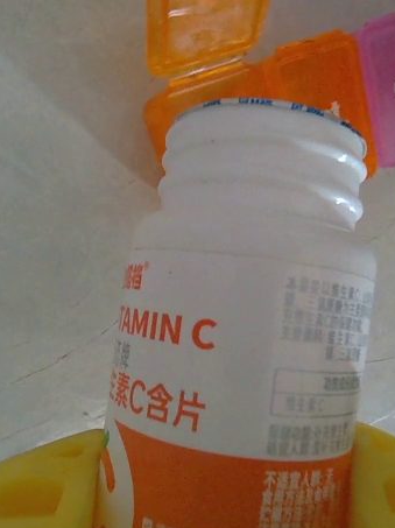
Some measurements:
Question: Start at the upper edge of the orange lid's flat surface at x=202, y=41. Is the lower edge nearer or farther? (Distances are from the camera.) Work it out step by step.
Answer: Normal (right, down, forward): x=0.48, y=0.82, z=-0.32
Result: farther

